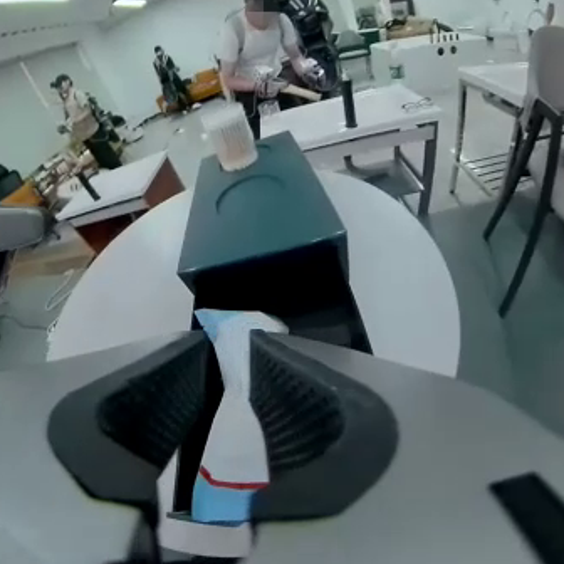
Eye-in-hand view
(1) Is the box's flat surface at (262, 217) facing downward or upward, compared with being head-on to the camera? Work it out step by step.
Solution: Normal (right, down, forward): x=-0.19, y=-0.56, z=-0.81
Result: Up.
